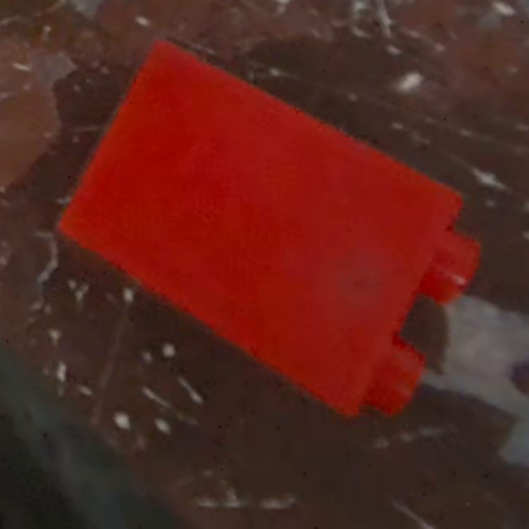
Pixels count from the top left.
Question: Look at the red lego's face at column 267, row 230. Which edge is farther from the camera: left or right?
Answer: the right edge

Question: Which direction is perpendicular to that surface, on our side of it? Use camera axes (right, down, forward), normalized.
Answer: x=0.16, y=-0.02, z=-0.99

